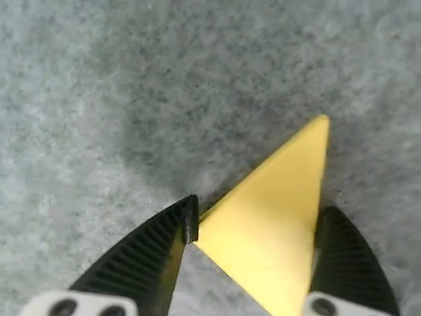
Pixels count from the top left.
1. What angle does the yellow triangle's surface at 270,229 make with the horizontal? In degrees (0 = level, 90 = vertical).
2 deg
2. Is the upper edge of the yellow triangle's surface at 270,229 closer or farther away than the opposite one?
closer
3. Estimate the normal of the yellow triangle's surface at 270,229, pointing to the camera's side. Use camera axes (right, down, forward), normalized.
(-0.18, 0.27, -0.94)
